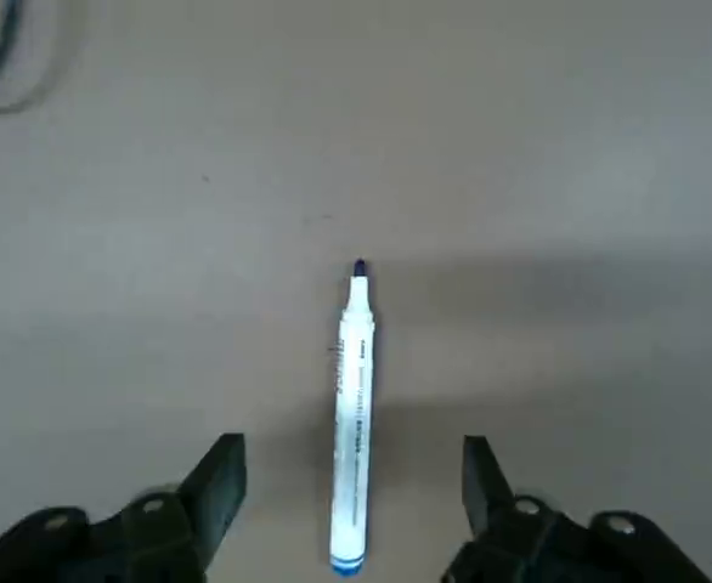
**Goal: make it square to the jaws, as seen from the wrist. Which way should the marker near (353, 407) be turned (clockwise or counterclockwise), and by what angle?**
turn it 3 degrees counterclockwise

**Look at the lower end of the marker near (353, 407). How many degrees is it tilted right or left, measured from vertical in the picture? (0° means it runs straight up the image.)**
2 degrees left

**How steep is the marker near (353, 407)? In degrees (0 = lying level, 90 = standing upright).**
3 degrees

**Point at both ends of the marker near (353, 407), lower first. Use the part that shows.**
(346, 575) and (359, 260)

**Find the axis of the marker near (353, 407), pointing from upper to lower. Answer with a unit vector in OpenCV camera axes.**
[-0.04, 1.00, 0.00]

